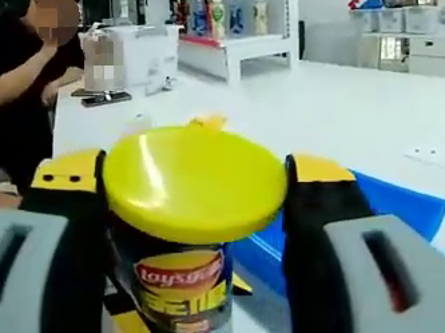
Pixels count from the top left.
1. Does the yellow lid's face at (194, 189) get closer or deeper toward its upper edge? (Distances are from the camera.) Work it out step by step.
Normal (right, down, forward): x=0.11, y=-0.76, z=-0.64
Result: deeper
